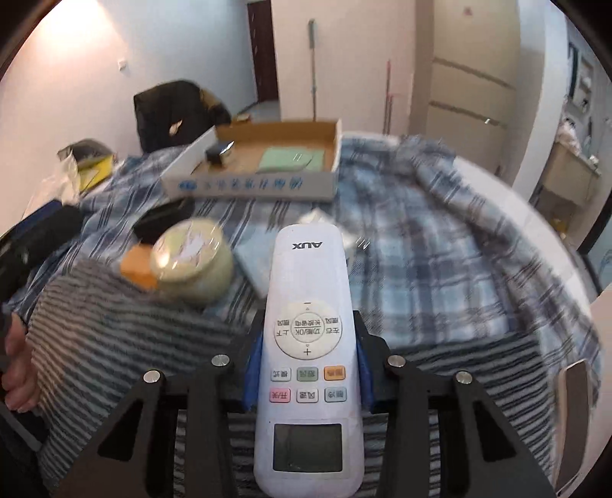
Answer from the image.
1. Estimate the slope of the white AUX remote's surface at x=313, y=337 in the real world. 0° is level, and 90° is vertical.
3 deg
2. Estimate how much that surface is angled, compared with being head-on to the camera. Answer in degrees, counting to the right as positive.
-5
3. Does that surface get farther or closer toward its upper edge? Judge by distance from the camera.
farther
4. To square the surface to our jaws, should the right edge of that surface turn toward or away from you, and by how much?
turn it 6 deg away from me
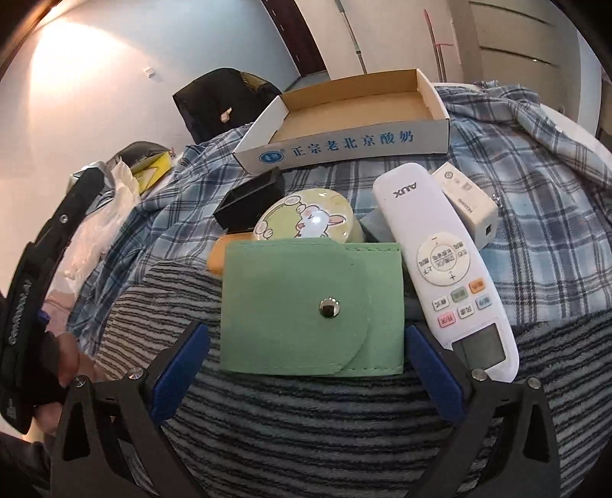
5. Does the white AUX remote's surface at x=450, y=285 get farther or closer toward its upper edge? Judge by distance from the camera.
farther
